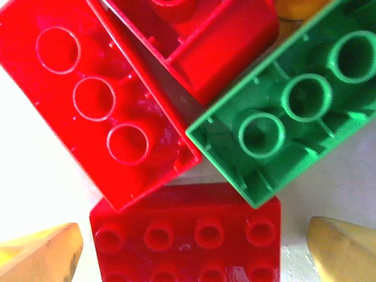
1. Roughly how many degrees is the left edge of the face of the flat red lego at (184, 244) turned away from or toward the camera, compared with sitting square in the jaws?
Away by 1 degree
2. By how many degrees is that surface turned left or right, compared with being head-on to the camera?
Left by 3 degrees
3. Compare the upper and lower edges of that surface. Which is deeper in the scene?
Lower
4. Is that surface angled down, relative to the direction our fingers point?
Nope
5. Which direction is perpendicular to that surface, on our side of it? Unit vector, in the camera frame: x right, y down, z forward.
(-0.03, 0.17, -0.98)
